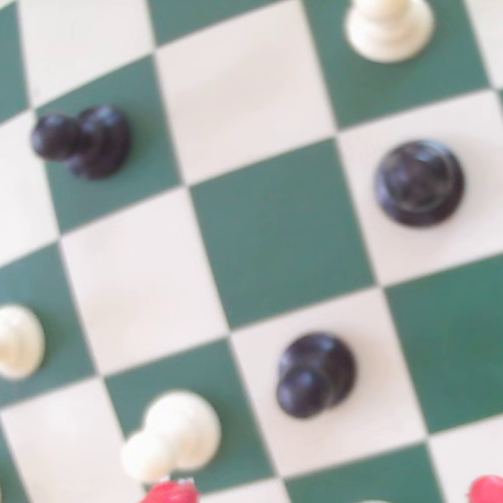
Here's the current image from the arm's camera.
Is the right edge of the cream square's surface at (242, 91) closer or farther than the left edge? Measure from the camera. closer
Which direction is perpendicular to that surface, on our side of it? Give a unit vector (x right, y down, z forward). (-0.24, 0.04, -0.97)
